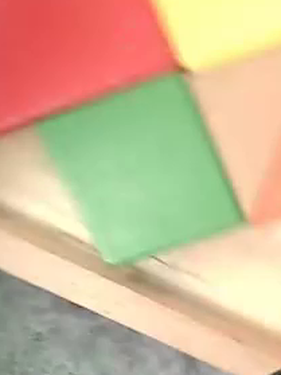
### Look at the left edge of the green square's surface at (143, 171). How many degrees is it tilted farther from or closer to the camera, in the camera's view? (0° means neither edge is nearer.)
20 degrees farther

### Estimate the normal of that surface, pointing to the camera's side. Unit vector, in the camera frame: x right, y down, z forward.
(-0.34, 0.21, -0.92)

